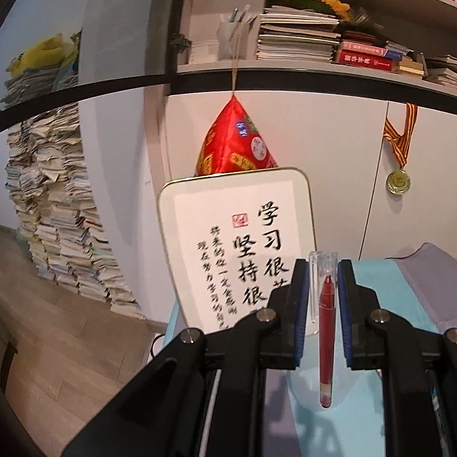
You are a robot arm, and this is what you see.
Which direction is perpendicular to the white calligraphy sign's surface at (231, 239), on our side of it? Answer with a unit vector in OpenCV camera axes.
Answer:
x=0.07, y=0.13, z=-0.99
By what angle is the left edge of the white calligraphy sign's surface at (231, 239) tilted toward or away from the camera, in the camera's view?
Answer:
5 degrees toward
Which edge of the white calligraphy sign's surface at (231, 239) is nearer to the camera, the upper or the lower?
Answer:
Upper
